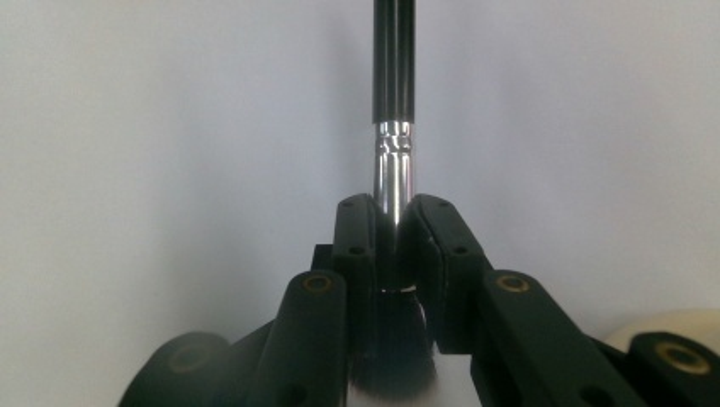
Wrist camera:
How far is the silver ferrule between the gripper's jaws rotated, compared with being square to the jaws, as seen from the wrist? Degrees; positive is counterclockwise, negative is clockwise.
0

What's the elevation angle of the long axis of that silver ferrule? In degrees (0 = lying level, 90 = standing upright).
21°

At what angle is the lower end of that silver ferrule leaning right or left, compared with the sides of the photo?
left by 1°

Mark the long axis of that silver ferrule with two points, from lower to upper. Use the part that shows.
(393, 224) and (394, 121)

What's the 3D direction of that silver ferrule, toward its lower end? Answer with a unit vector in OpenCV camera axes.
x=0.00, y=0.99, z=0.15

